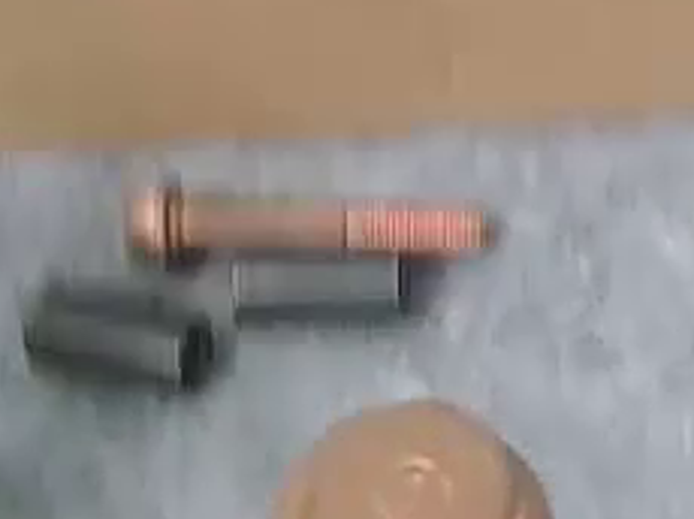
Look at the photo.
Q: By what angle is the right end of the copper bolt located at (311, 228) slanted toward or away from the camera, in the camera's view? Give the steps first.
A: Ends: right (487, 235); left (128, 220)
Axis, left to right (right, down, forward): x=0.99, y=0.04, z=-0.11
Result: Toward by 8 degrees.
